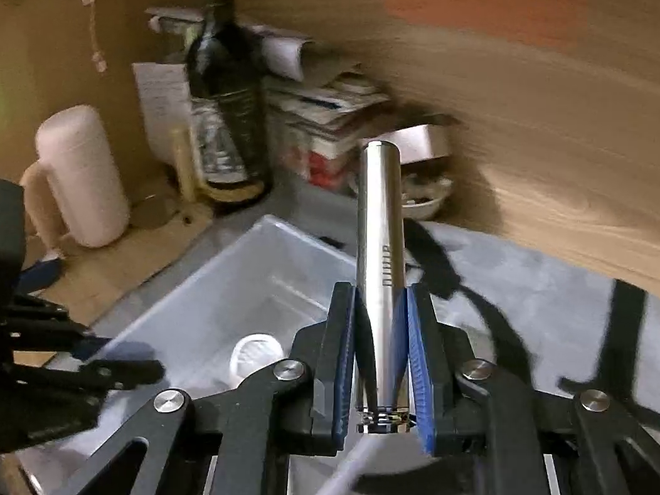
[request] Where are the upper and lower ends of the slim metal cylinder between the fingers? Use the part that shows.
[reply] (378, 141) and (384, 432)
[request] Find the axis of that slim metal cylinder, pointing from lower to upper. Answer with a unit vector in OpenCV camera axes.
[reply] (0.06, -0.85, 0.52)
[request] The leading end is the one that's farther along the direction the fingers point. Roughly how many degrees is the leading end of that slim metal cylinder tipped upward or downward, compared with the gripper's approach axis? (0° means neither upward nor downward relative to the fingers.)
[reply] 37° upward
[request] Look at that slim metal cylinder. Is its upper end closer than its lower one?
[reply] no
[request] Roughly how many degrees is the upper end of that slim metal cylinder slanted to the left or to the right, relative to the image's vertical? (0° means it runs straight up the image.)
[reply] 1° to the left
